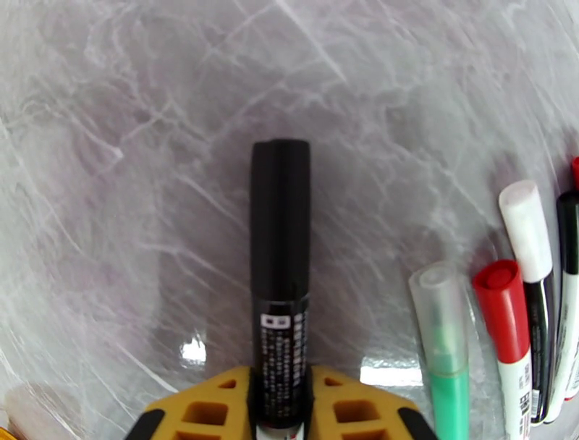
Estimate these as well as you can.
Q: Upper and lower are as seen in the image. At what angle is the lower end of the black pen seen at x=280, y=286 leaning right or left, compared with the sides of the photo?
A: 0°
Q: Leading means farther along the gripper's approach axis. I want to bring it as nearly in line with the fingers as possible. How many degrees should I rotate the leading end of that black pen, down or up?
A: turn it down by 73°
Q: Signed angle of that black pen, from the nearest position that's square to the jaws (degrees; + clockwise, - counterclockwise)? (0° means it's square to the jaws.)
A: 0
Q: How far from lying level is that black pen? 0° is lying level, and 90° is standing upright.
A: 0°
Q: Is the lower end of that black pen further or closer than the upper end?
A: further
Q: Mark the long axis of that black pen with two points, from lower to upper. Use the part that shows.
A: x=281, y=429 and x=280, y=139
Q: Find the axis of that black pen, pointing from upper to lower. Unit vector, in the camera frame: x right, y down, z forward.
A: x=0.00, y=0.99, z=0.15
